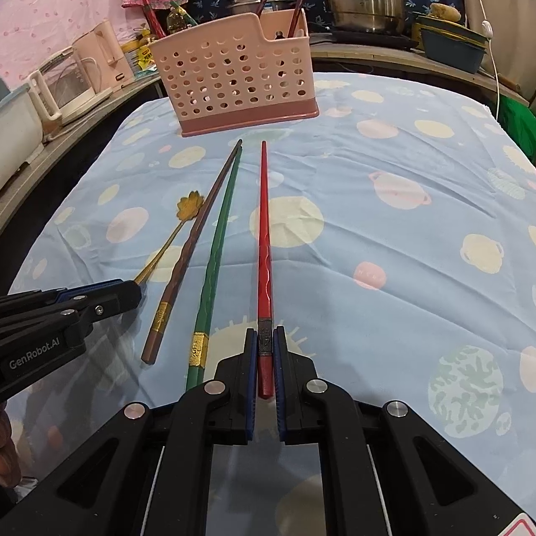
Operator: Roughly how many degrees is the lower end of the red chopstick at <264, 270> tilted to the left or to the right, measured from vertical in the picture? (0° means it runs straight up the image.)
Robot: 1 degree to the right.
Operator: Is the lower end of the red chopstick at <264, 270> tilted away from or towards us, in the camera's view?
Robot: Towards us.
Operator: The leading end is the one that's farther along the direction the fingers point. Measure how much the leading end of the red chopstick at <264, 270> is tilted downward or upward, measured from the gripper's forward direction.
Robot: 38 degrees upward.
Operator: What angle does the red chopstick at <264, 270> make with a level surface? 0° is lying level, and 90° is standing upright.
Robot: 3 degrees.
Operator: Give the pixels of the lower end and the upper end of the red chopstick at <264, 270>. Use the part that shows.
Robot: <266, 398> and <263, 141>
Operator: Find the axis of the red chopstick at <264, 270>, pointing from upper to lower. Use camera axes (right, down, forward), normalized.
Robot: x=0.02, y=0.79, z=-0.62
